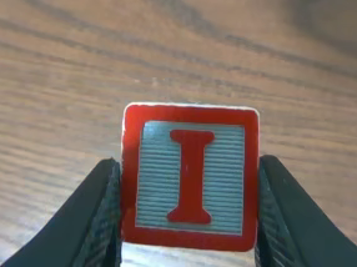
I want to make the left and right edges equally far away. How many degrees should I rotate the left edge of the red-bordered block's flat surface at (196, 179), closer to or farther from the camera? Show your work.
Normal (right, down, forward): (-0.13, 0.02, -0.99)
Result: turn it 5 degrees closer to the camera
